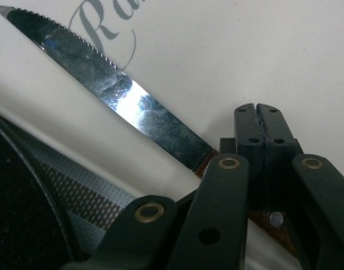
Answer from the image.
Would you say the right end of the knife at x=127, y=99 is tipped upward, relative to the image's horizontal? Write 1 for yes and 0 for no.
0
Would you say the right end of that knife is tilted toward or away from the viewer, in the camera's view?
toward the viewer
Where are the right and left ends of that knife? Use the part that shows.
x=210, y=165 and x=6, y=1
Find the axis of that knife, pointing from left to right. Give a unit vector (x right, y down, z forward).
(0.76, 0.63, -0.17)
